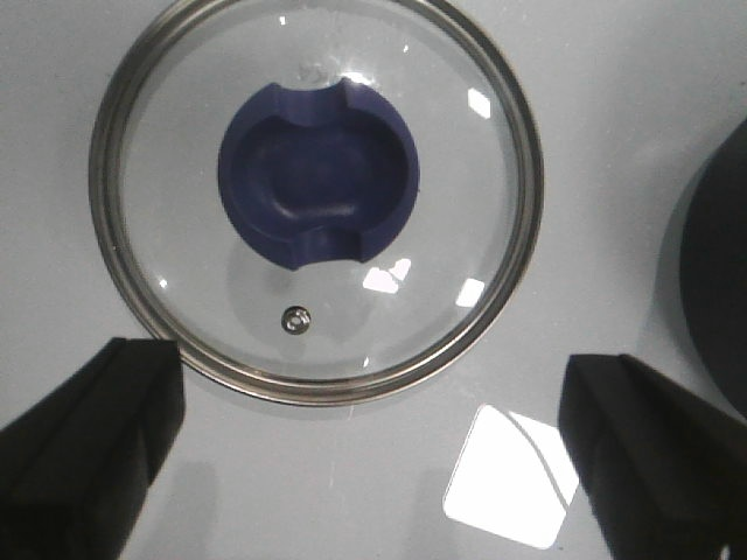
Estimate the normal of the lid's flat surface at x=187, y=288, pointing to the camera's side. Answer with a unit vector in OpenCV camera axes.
(0.06, 0.06, -1.00)
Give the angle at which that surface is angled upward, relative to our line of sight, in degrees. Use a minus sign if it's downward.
-4
